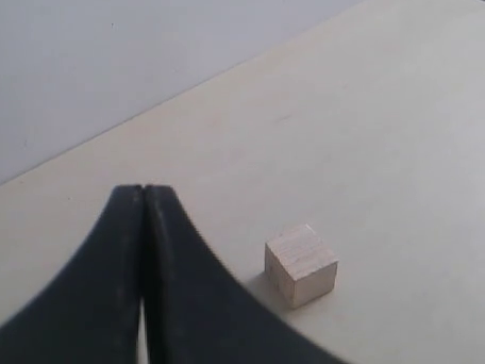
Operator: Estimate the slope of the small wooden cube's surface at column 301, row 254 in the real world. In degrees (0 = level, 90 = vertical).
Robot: 1°
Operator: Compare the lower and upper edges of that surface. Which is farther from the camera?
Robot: upper
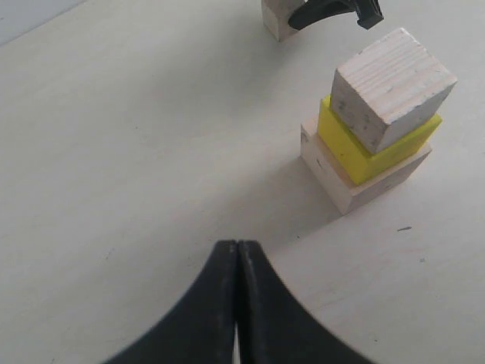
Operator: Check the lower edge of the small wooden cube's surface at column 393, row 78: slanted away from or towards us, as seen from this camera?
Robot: towards
